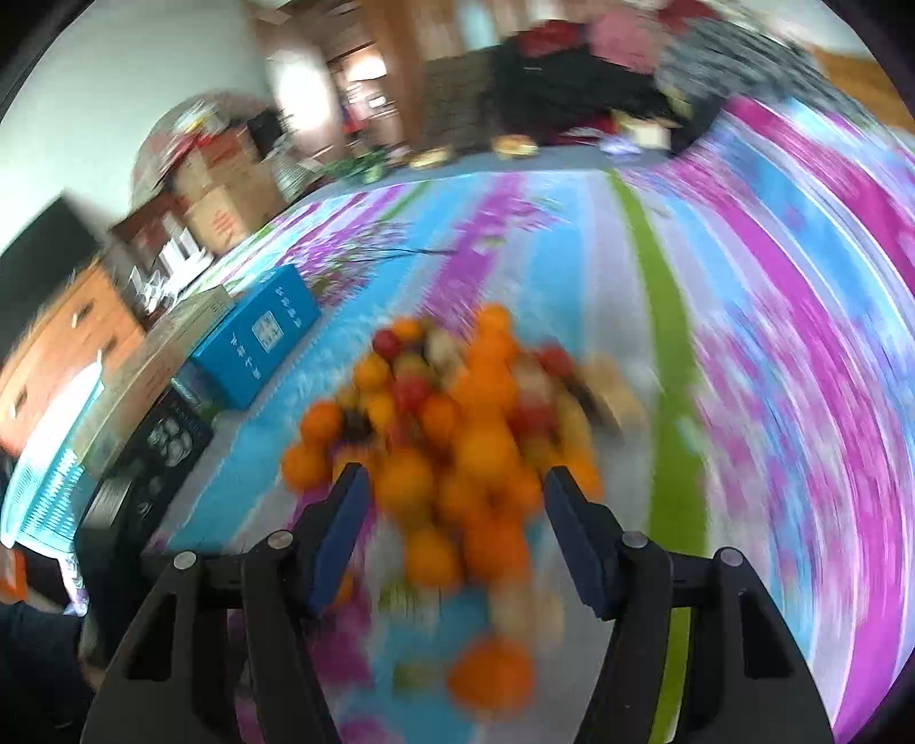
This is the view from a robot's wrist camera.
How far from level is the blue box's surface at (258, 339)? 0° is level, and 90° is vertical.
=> 86 deg
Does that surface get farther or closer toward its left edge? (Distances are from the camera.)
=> Closer
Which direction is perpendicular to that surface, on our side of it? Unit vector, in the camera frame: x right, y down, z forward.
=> (0.92, -0.02, -0.39)
